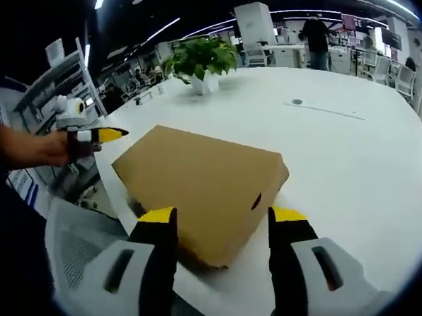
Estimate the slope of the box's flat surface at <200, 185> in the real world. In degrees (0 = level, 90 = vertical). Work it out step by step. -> Normal (right, down, forward): [-0.27, -0.68, -0.68]
Up: [-0.28, -0.71, -0.65]
Result: 2°.
